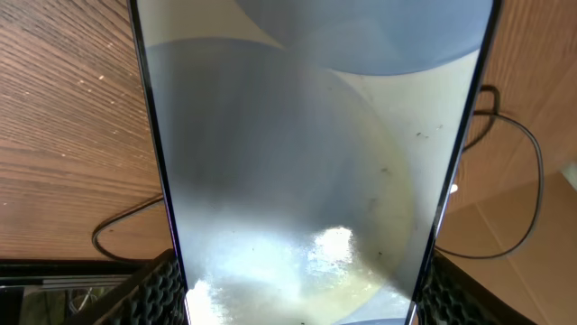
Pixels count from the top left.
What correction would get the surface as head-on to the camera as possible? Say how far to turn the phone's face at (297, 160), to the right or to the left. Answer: Turn it 1 degree to the right
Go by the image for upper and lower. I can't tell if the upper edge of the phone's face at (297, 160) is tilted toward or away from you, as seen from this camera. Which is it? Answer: Toward me
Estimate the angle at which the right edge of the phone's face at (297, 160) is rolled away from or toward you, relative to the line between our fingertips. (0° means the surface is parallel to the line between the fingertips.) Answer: 2 degrees toward me
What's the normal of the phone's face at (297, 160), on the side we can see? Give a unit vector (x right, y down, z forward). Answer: x=-0.05, y=0.41, z=-0.91
